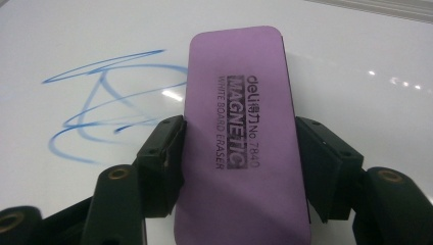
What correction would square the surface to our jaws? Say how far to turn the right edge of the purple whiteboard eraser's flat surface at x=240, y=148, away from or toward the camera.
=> turn it away from the camera by 9°
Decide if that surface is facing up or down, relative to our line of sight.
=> up
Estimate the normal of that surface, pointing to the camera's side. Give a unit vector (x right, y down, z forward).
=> [-0.14, -0.36, -0.92]
